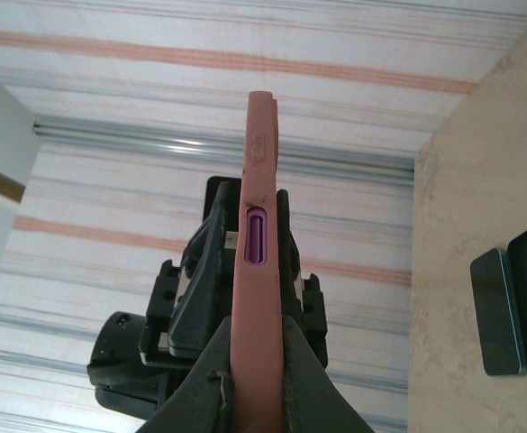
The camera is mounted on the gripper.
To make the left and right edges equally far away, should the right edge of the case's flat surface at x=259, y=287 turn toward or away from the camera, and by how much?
Turn it toward the camera by 3°
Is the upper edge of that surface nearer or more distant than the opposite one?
More distant
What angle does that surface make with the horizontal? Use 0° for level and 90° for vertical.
90°
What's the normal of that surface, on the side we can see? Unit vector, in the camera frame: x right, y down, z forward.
(0.04, -0.69, -0.72)
